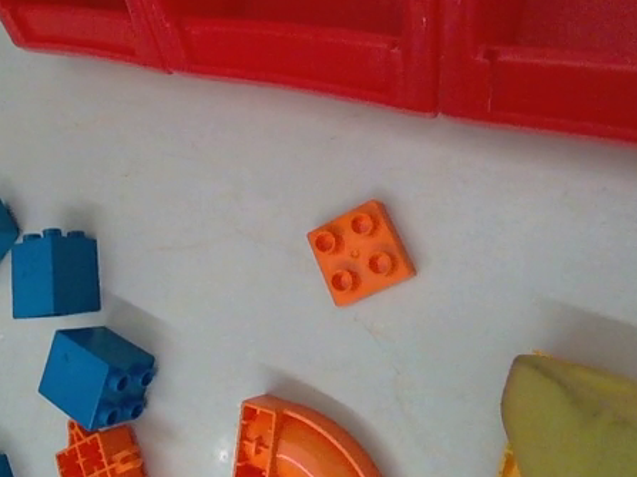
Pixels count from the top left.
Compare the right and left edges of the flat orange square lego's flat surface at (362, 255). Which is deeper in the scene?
The left edge
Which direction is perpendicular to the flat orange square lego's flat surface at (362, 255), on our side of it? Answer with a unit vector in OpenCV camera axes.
x=-0.39, y=-0.06, z=-0.92
